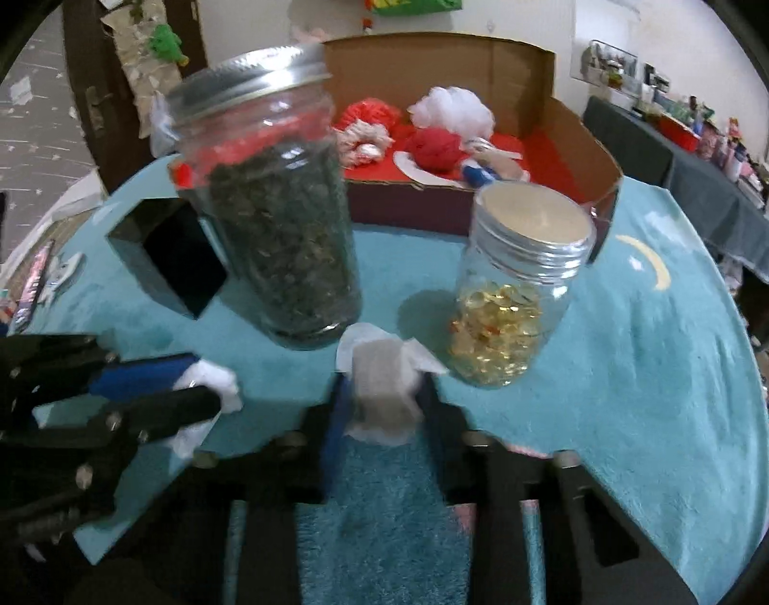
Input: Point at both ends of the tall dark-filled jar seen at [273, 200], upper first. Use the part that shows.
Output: [238, 56] and [323, 344]
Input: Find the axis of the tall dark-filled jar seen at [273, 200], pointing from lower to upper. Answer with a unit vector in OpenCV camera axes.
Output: (-0.06, -0.67, -0.74)
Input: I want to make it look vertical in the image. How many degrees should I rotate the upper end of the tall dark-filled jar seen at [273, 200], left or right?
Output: Turn it 16° right.
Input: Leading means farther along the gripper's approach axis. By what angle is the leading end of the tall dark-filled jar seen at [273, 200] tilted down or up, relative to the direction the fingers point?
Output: 56° down.
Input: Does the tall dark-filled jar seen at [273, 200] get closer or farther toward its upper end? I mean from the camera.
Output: Closer.
